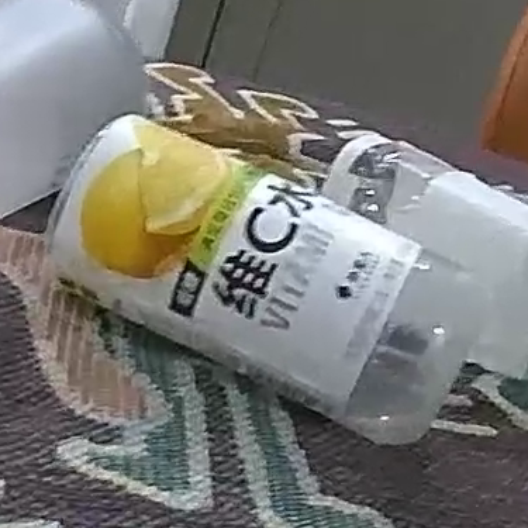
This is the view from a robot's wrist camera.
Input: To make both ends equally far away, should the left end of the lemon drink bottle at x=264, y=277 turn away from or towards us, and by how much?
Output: Turn it 6 degrees towards us.
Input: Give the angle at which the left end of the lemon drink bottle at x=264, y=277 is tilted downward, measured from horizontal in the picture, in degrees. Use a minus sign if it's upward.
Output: -27
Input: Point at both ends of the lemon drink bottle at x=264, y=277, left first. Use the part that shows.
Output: x=67, y=182 and x=458, y=378
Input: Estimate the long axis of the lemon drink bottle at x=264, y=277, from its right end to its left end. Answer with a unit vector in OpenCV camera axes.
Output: [-0.89, -0.44, 0.10]
